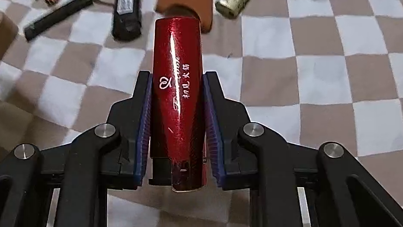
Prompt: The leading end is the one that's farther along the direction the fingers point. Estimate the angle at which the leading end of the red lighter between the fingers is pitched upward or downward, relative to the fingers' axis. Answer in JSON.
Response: {"direction": "up", "degrees": 45}

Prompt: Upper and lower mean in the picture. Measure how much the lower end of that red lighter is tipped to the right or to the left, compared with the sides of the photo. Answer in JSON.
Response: {"direction": "right", "degrees": 2}

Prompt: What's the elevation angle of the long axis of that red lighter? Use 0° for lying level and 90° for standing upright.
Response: 12°

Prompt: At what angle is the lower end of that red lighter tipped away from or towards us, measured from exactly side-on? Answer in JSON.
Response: {"direction": "towards", "degrees": 12}

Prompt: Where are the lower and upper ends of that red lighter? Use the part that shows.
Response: column 180, row 191 and column 174, row 17

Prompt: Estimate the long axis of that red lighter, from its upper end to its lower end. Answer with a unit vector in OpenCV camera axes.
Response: x=0.07, y=0.99, z=-0.15

